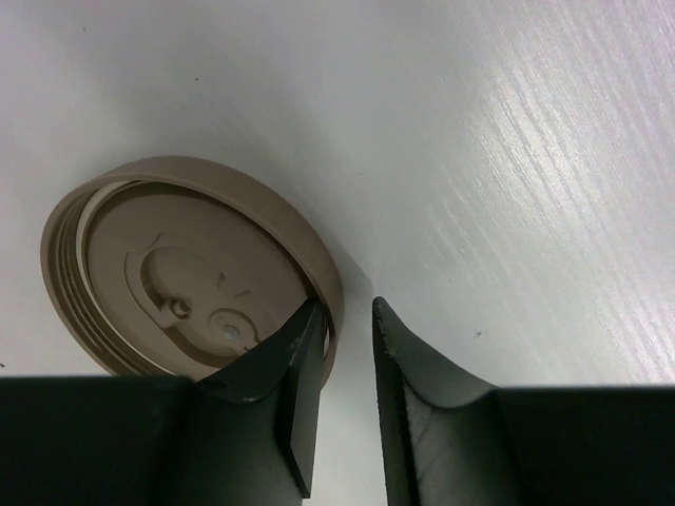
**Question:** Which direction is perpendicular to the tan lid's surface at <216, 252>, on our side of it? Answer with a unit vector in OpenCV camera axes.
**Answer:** [-0.22, 0.54, -0.81]

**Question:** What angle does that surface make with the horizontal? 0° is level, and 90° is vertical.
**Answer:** 2 degrees

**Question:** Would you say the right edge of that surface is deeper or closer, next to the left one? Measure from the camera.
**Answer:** closer

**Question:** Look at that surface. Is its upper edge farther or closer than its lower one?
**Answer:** closer

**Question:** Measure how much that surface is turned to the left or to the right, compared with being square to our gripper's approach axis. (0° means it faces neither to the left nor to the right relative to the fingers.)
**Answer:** 12 degrees left

